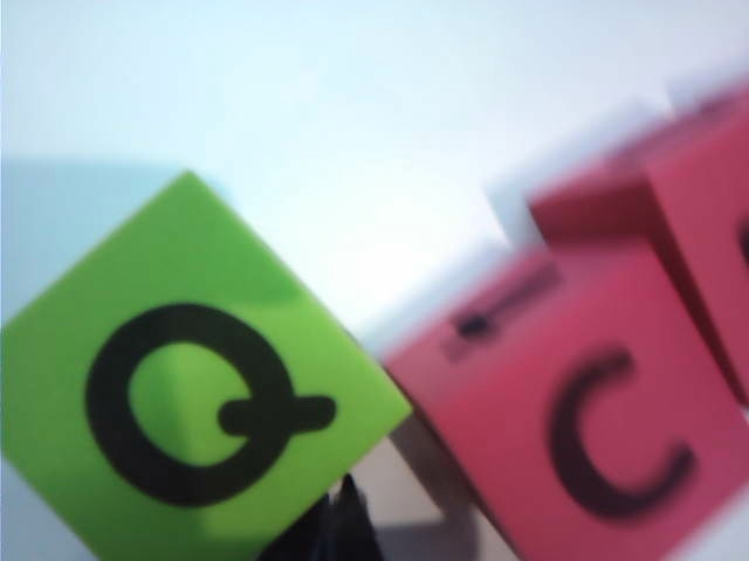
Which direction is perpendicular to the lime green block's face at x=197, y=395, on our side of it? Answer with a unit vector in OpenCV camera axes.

[0.09, 0.02, -1.00]

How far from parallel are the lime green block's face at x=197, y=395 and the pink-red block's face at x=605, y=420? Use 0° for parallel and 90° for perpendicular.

4°

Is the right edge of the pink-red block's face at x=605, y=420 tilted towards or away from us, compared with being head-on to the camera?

Away from us

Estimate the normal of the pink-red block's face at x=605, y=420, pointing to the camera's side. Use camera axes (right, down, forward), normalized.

[0.16, 0.05, -0.99]

